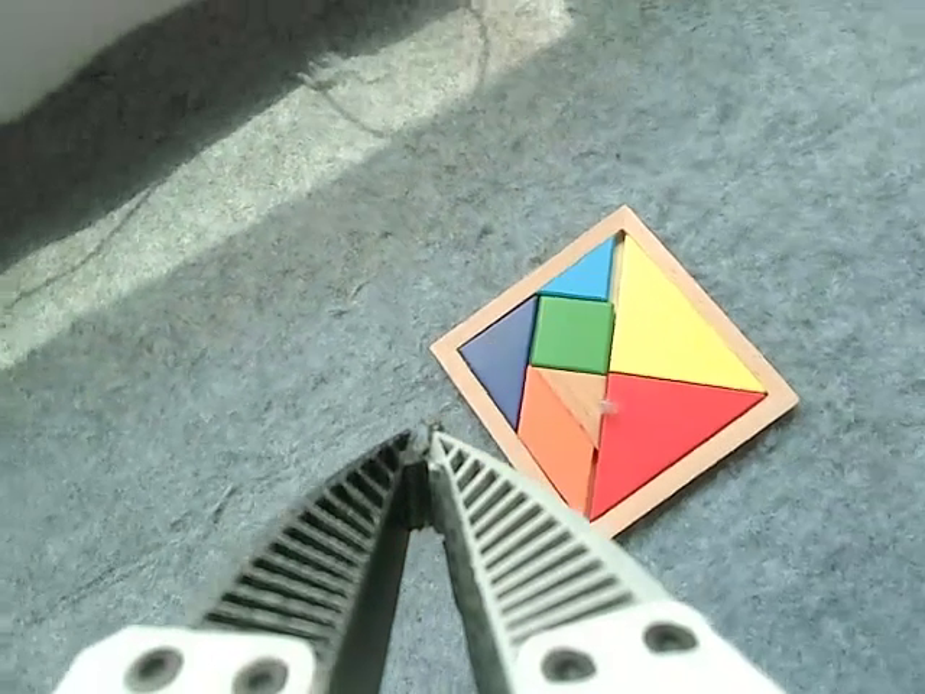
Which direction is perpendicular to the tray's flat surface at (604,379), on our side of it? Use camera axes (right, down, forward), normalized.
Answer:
[-0.17, -0.25, -0.95]
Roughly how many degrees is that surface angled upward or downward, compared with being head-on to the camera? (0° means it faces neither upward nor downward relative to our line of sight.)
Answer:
12 degrees up
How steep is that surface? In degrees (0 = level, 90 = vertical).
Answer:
0 degrees
